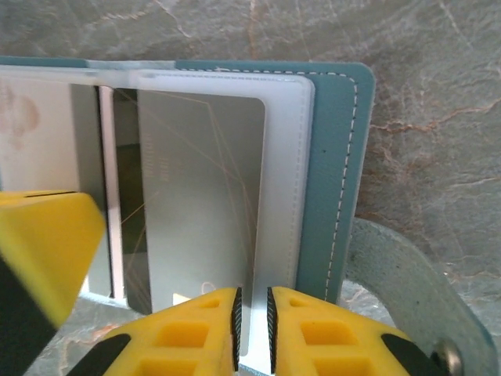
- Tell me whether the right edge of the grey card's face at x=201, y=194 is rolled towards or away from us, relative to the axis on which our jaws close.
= Towards
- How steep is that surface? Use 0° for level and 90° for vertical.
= 4°
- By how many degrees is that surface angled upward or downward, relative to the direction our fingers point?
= 9° up
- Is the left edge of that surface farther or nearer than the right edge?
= Farther
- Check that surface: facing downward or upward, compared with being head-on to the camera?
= Down
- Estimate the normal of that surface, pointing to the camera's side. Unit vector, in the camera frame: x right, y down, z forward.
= x=-0.38, y=0.28, z=-0.88
